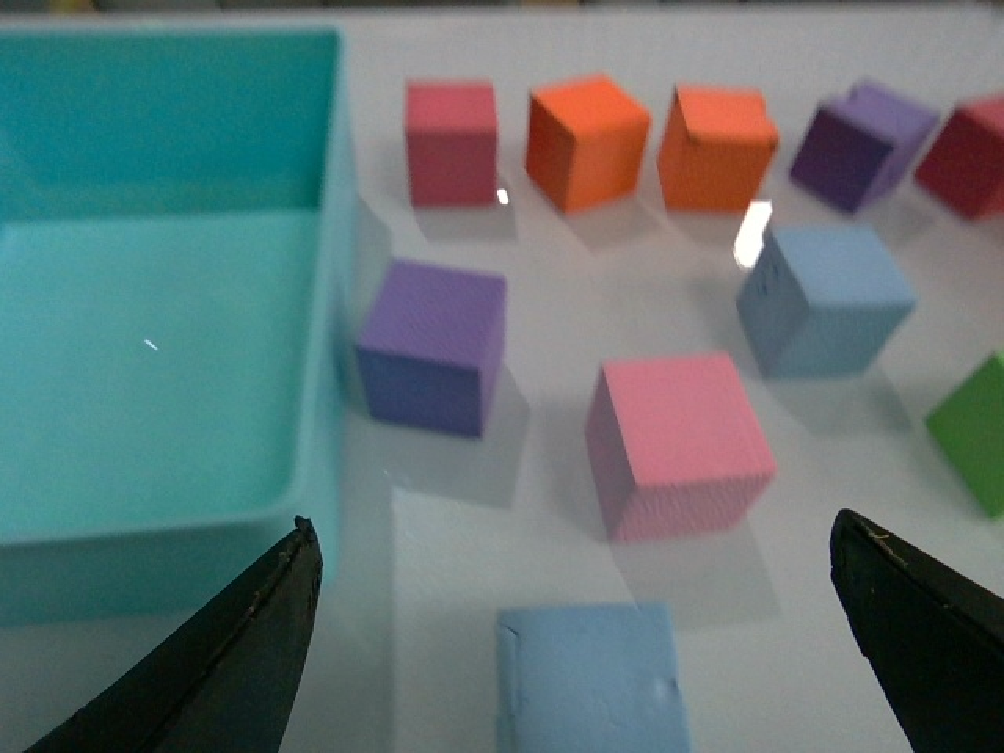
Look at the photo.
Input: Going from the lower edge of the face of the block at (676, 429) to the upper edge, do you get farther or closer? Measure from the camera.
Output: Farther
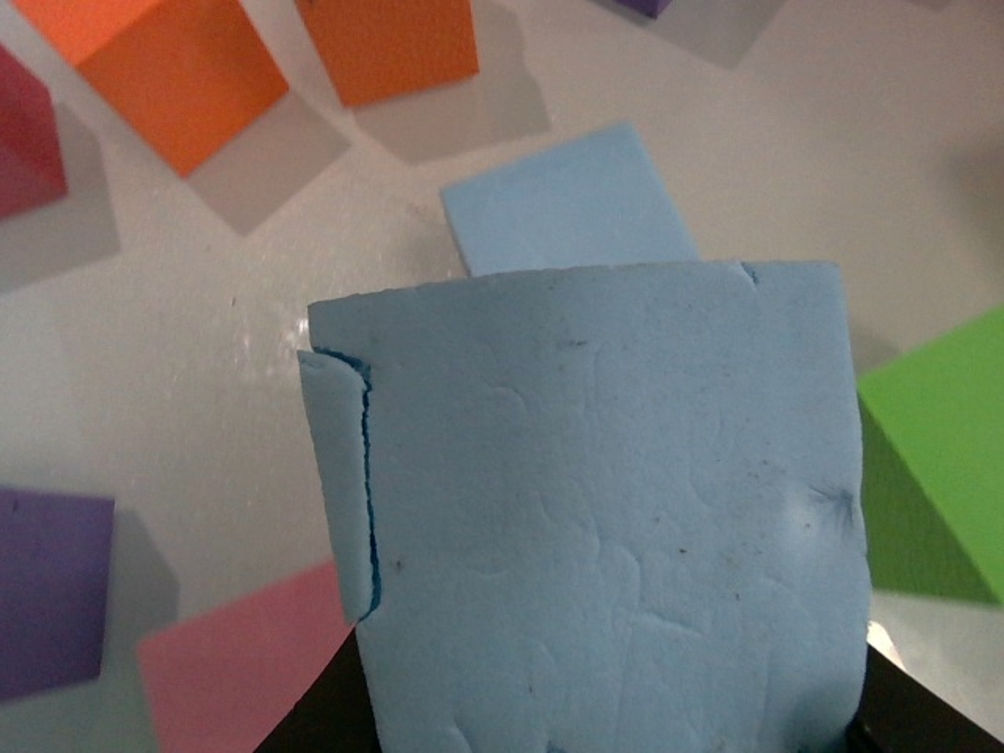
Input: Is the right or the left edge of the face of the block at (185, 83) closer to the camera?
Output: The left edge
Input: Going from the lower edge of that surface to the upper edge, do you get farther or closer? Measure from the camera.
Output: Closer
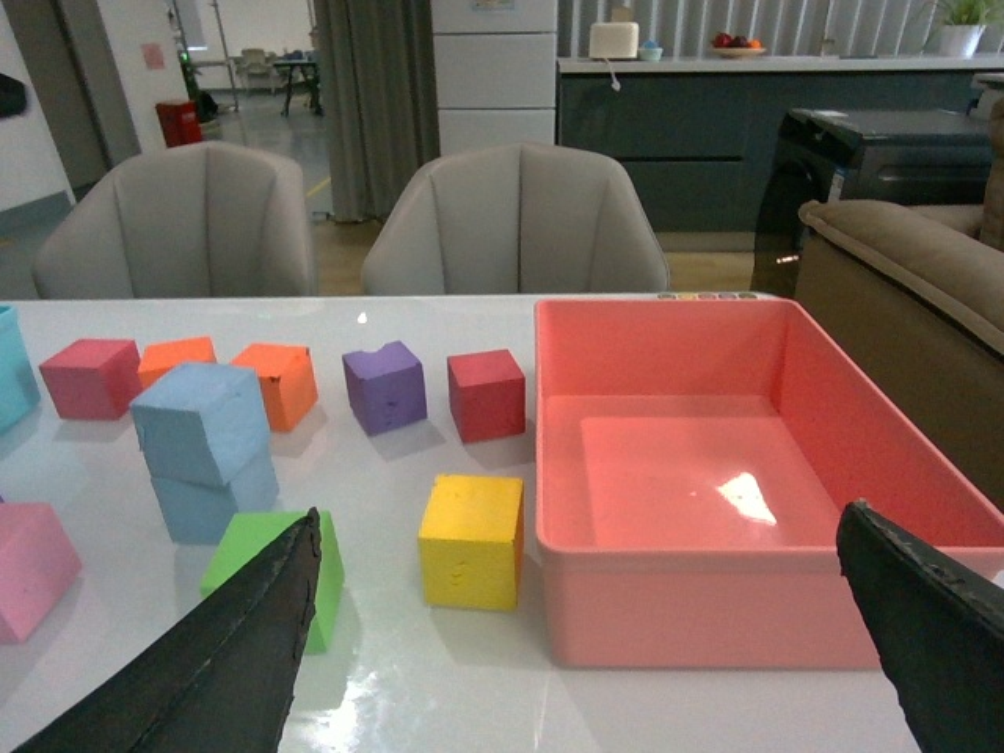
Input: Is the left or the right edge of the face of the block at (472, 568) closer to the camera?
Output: The right edge
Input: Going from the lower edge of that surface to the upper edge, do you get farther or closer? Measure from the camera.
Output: Closer
